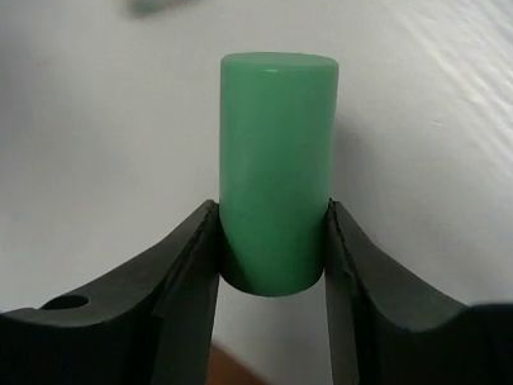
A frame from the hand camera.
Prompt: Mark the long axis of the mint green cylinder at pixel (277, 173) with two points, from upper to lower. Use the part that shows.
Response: (282, 53) and (273, 296)

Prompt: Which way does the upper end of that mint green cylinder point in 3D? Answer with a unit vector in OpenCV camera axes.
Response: (0.02, -0.93, -0.36)

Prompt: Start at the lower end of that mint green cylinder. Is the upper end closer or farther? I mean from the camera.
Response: closer

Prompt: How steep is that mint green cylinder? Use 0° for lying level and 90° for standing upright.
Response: 13°

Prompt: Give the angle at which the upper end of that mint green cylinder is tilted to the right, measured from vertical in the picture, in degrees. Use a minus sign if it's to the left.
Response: 2

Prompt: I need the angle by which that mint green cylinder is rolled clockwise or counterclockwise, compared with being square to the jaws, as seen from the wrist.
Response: 3° CW

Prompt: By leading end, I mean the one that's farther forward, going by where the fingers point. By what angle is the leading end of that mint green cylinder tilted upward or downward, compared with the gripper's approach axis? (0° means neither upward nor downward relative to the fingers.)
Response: 56° up

